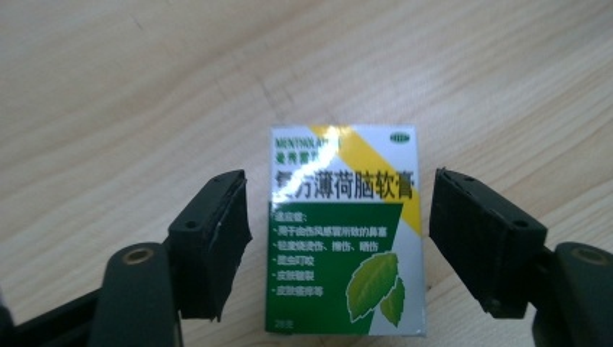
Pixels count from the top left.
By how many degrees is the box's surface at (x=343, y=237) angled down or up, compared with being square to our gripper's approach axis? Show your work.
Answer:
Normal (right, down, forward): [-0.02, -0.18, -0.98]
Fingers: [0.00, -0.30, 0.95]
Result: 28° up
